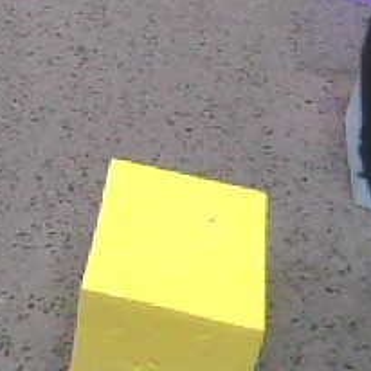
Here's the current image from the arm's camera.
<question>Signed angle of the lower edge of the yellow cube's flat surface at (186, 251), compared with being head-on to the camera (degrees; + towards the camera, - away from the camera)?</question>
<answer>41</answer>
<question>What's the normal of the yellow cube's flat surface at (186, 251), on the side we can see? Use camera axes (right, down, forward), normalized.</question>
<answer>(0.16, -0.70, -0.70)</answer>
